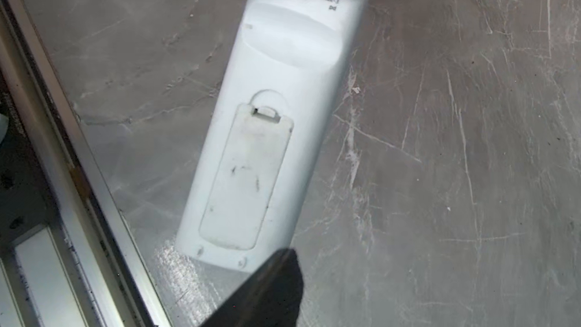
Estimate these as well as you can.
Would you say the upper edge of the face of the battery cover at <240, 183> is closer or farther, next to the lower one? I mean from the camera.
Closer
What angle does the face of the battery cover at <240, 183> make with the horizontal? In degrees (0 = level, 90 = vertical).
33°
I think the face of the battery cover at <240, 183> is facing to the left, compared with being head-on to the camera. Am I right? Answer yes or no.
Yes
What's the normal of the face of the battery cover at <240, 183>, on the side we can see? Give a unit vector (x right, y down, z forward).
[-0.31, 0.33, -0.89]
